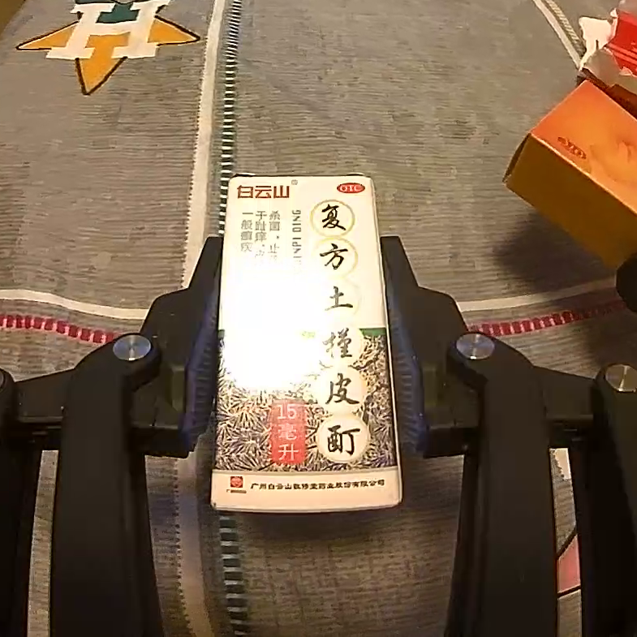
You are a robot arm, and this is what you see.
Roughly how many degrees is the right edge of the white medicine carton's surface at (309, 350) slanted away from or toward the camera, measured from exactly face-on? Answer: 3° away from the camera
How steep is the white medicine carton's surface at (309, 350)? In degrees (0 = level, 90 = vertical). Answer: 6°
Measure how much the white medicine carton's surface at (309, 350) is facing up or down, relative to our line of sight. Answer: 13° up
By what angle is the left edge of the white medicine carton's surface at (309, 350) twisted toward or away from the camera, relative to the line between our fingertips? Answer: 1° toward the camera
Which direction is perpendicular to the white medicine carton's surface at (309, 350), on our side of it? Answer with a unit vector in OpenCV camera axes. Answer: [0.06, -0.29, -0.95]
